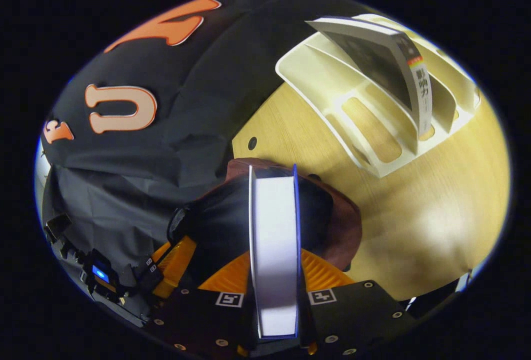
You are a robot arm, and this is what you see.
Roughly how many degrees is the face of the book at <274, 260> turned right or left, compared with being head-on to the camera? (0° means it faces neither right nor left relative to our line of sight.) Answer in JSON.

{"direction": "left", "degrees": 2}

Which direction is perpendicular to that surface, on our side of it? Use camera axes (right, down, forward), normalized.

[-0.08, -0.37, -0.93]

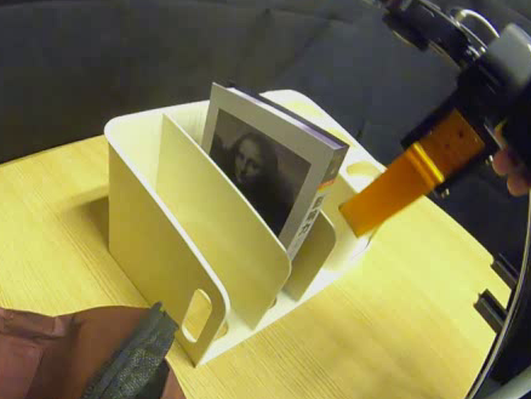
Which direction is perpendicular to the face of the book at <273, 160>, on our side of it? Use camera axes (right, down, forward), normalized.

[-0.66, 0.18, -0.72]

